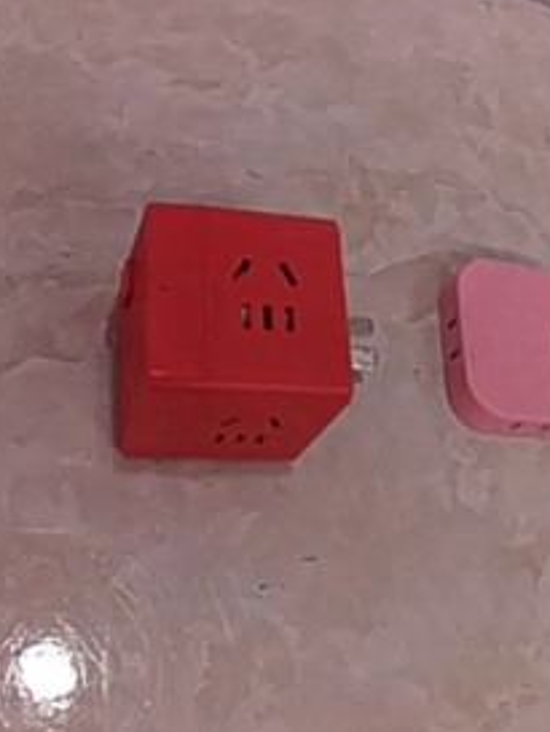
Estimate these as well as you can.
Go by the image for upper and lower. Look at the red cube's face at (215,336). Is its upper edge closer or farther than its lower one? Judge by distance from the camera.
farther

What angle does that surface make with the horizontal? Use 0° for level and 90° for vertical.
0°

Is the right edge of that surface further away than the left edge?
yes

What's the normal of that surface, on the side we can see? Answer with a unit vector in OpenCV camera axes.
x=0.28, y=-0.39, z=-0.88

